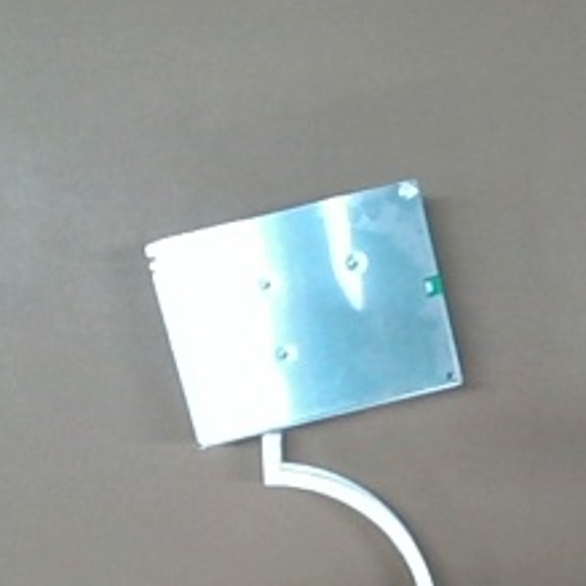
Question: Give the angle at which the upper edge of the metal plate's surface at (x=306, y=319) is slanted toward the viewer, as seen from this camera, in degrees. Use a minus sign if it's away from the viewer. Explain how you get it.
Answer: Normal (right, down, forward): x=-0.04, y=-0.03, z=-1.00
Result: -1

